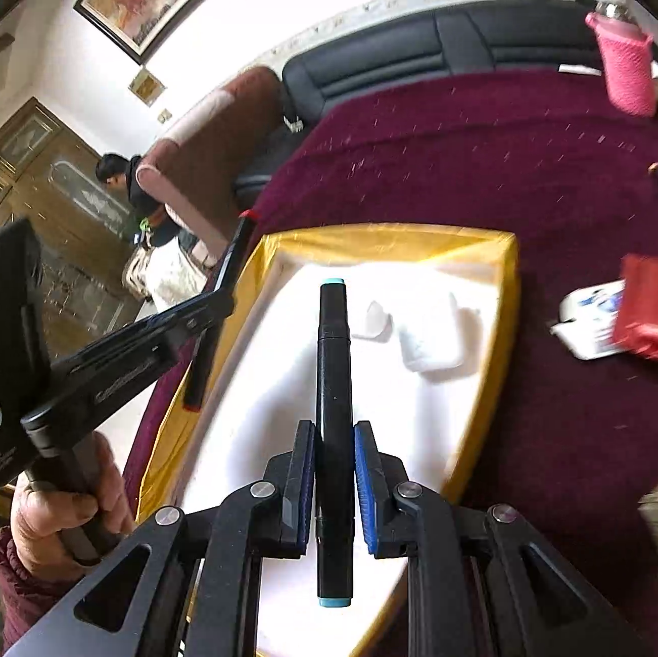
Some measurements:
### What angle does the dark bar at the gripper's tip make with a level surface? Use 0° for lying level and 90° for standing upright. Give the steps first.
Ends: lower 334,606; upper 334,279
Axis, upper to lower (right, down, forward): (-0.01, 0.79, -0.61)
Up: (-0.48, -0.47, -0.74)
Result: 5 deg

